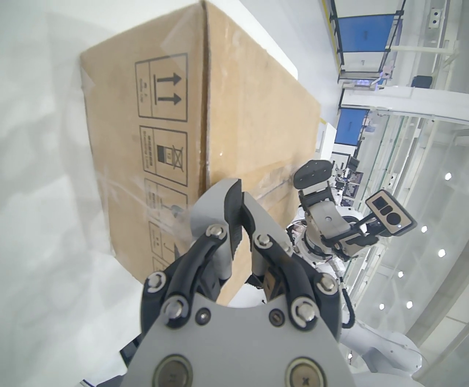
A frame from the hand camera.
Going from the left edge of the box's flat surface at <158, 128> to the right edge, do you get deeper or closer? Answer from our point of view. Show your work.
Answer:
Normal (right, down, forward): x=-0.55, y=0.27, z=-0.79
Result: Closer
